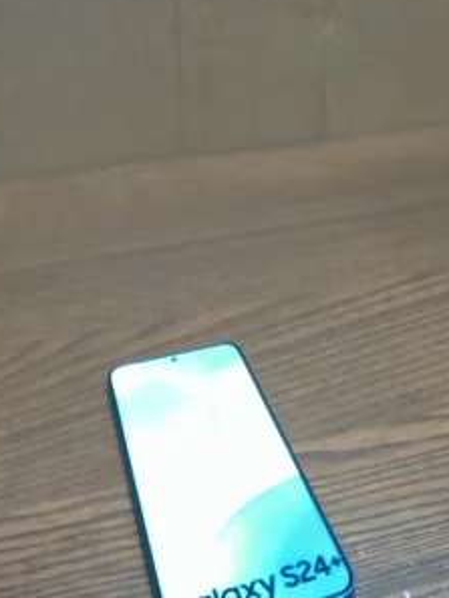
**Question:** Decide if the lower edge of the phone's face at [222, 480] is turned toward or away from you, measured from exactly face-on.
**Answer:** toward me

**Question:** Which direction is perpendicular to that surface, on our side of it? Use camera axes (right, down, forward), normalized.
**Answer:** [-0.03, -0.81, -0.59]

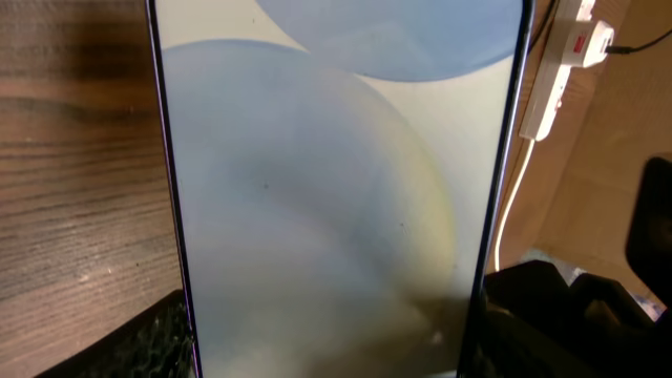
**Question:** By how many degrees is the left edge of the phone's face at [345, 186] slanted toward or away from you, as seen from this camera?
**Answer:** 0 degrees

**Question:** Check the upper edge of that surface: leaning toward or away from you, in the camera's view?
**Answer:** toward me

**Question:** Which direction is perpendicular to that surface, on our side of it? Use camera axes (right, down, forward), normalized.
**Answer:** [-0.03, 0.34, -0.94]

